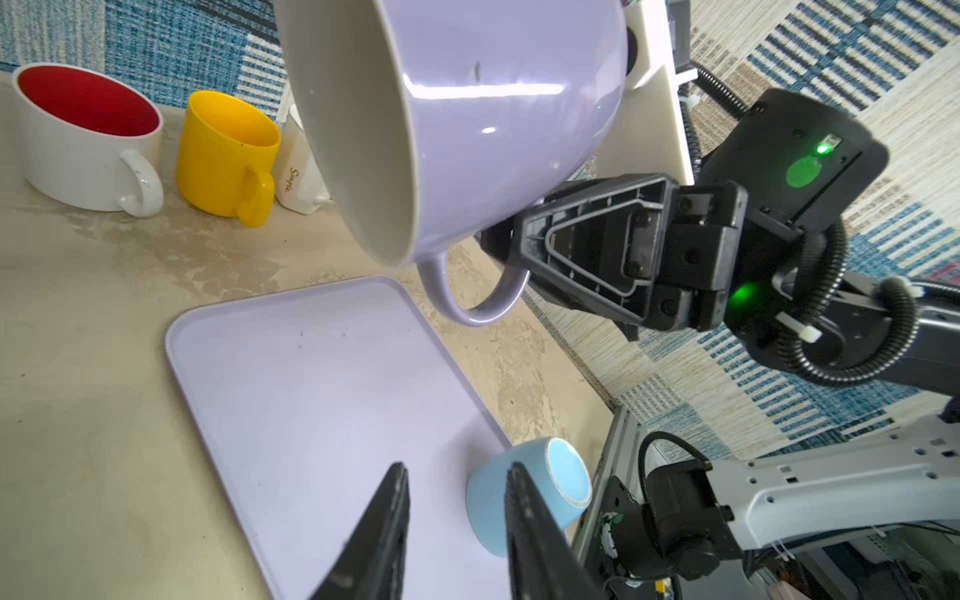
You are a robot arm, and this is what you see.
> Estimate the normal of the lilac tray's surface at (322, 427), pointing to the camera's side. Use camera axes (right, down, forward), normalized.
[0.61, -0.61, -0.50]
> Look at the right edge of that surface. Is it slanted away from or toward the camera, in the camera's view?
Away
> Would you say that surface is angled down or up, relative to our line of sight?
Up
